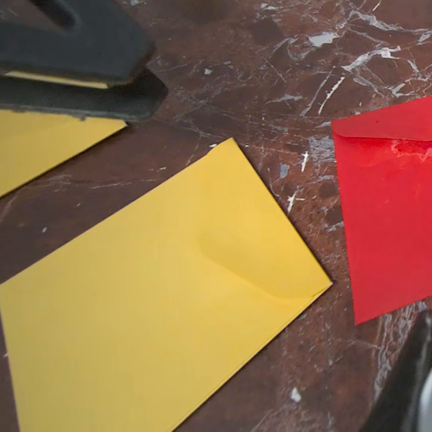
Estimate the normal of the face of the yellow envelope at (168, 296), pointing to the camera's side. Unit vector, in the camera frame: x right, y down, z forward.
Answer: x=-0.52, y=-0.44, z=-0.73
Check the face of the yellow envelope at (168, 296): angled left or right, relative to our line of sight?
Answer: left
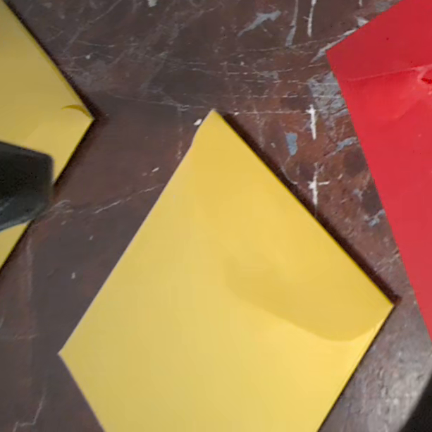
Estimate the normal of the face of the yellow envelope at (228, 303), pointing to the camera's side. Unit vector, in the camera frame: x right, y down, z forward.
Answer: x=-0.77, y=0.05, z=-0.64
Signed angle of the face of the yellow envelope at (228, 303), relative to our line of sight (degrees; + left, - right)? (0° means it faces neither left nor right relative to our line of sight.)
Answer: 49
